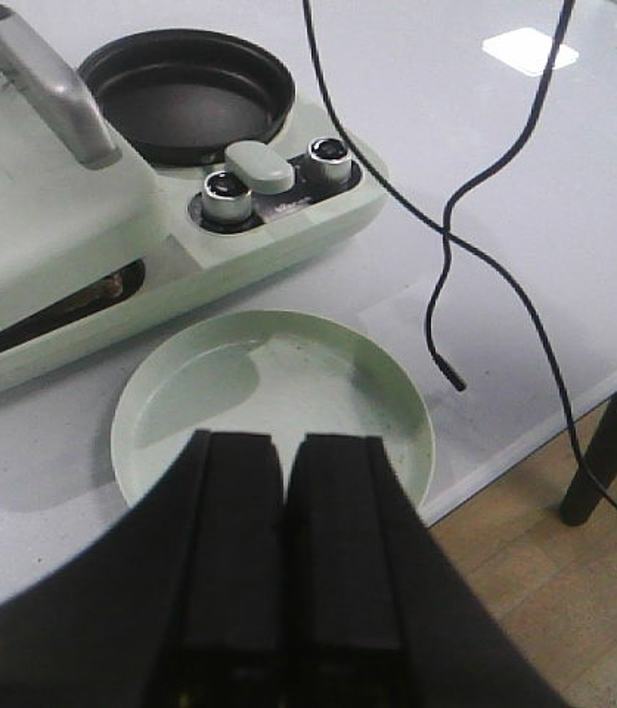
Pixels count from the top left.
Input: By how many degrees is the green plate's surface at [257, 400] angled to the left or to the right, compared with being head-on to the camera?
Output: to the right by 3°
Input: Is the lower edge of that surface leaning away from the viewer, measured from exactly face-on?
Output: no
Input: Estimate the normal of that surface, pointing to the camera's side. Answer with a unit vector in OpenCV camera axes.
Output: (0.10, -0.63, -0.77)
